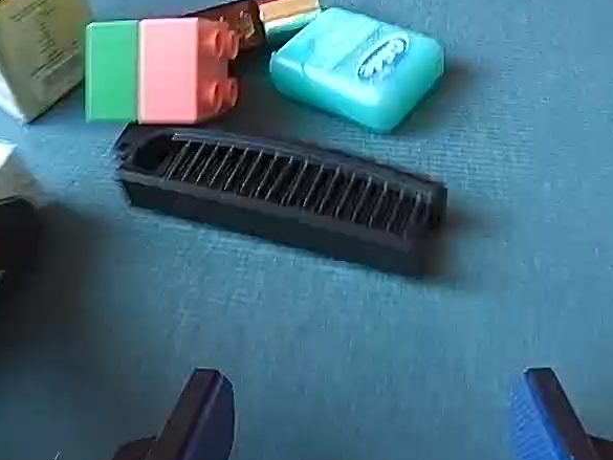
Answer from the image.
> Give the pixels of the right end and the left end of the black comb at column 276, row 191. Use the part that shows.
column 439, row 231 and column 114, row 152
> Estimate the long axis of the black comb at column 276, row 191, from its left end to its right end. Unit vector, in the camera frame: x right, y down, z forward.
(0.91, 0.24, -0.33)
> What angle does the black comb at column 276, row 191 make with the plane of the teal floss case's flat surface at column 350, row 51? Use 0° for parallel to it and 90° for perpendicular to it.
2 degrees
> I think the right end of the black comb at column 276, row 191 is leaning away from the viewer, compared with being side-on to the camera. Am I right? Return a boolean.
false
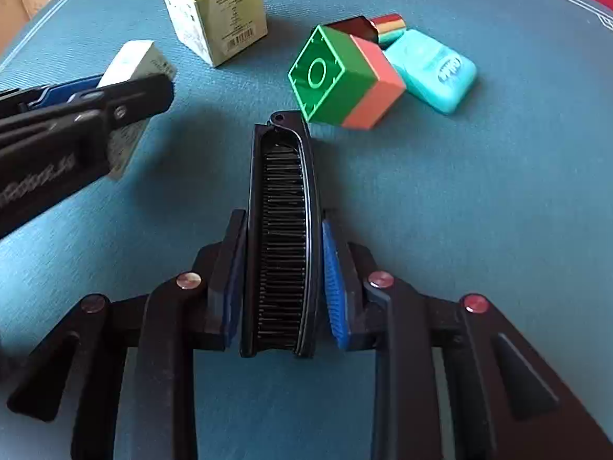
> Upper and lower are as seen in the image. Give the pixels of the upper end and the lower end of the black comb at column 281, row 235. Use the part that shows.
column 283, row 110 and column 278, row 358
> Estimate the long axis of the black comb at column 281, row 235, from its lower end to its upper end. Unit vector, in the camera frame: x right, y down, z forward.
(-0.01, -0.95, 0.30)
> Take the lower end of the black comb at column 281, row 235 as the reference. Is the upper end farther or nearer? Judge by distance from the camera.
farther
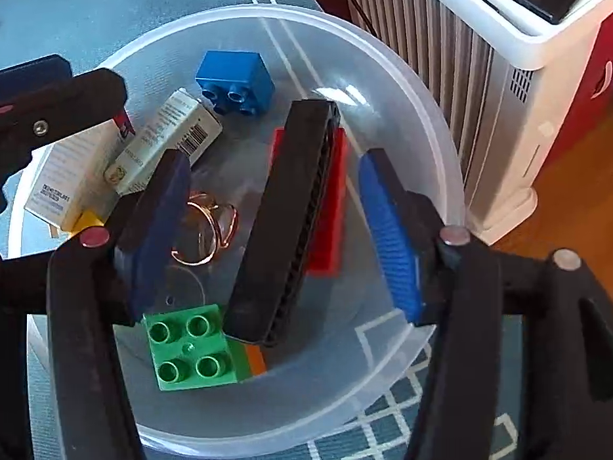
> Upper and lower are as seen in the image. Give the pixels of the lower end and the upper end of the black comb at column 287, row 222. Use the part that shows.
column 251, row 344 and column 319, row 98
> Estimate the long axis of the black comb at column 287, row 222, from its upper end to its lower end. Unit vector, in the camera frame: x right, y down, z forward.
(-0.21, 0.90, -0.38)
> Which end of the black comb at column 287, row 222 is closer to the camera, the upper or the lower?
the lower end
